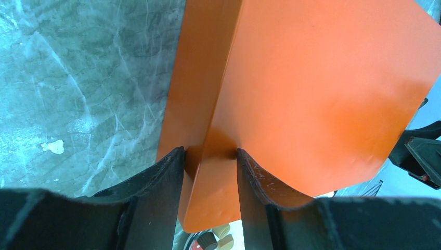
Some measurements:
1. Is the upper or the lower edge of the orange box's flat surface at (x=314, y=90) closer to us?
The upper edge.
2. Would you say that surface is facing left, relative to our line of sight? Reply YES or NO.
NO
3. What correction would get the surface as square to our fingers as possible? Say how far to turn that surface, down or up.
Turn it 21° down.
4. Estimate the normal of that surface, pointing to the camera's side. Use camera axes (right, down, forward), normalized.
(0.51, 0.42, -0.75)
